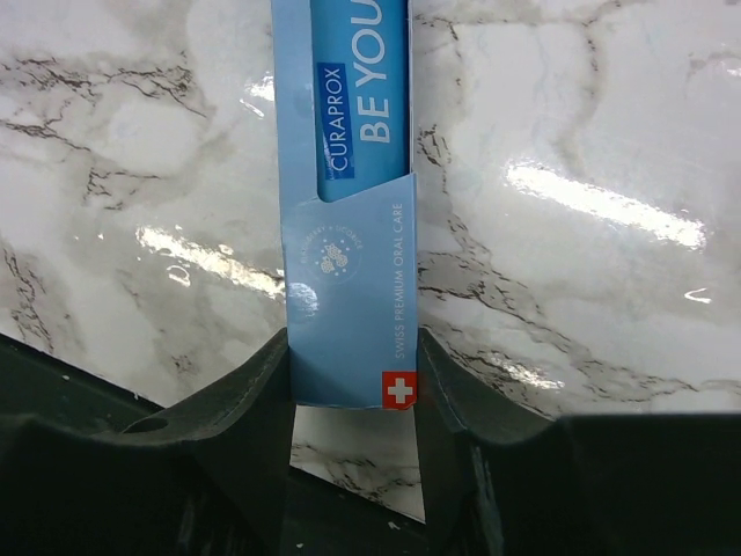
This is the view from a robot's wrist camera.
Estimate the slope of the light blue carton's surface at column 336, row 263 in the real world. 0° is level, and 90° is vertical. 8 deg.
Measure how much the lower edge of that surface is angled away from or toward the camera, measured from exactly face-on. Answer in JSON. {"direction": "away", "degrees": 5}
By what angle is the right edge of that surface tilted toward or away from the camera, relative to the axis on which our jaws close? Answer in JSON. {"direction": "away", "degrees": 1}
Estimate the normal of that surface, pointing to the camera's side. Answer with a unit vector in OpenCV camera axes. [0.01, 0.12, -0.99]
